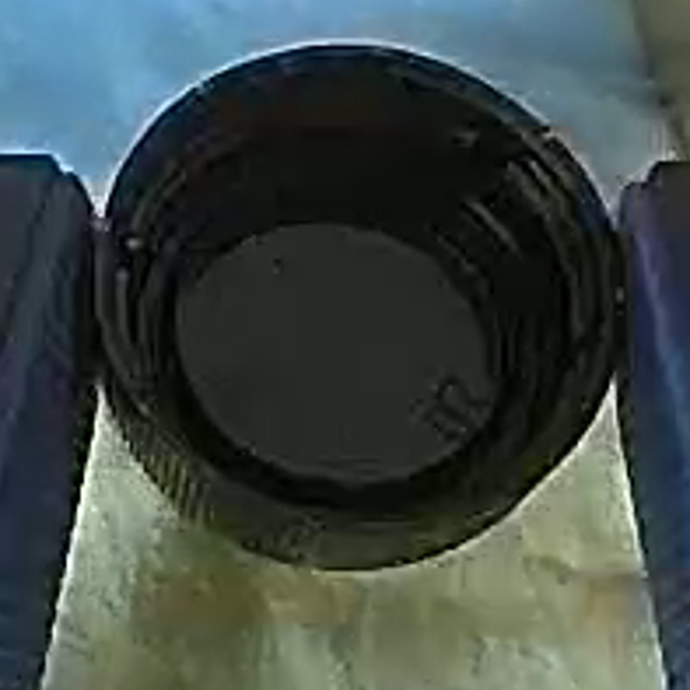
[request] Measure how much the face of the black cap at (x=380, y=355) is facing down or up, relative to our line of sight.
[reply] 3 degrees up
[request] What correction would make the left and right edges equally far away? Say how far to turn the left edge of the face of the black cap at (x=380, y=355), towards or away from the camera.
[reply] Turn it 5 degrees away from the camera
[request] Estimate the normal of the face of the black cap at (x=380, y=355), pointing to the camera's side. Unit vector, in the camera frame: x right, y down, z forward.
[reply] x=0.07, y=-0.06, z=-1.00
